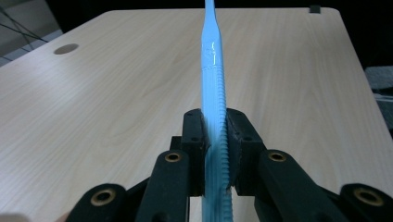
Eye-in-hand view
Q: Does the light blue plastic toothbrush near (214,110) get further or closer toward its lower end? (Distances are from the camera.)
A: Closer
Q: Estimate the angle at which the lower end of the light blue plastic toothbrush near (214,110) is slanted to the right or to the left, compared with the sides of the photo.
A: To the right by 2 deg
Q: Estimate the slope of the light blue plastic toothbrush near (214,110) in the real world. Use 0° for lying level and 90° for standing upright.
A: 21 deg
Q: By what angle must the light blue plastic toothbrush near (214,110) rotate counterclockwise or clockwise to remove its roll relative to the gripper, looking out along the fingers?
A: 0 deg
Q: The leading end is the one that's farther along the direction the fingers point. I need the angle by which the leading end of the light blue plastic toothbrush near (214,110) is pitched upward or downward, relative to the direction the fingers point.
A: Upward by 46 deg
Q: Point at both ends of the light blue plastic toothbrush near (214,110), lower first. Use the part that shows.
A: (219,221) and (210,0)
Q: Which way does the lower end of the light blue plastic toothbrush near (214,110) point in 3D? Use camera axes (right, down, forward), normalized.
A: (0.00, 0.90, -0.44)
